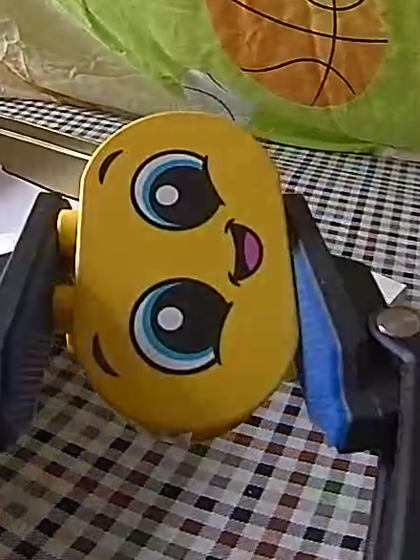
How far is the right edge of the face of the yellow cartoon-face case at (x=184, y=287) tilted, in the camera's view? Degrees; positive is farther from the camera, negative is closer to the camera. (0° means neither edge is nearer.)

0

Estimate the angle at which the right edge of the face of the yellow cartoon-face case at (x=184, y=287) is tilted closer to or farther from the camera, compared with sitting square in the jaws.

2° closer to the camera.

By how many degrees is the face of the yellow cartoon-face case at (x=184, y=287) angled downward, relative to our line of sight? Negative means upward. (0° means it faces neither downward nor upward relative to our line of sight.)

-18

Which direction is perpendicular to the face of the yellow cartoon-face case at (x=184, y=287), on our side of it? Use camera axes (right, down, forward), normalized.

(0.03, -0.33, -0.94)

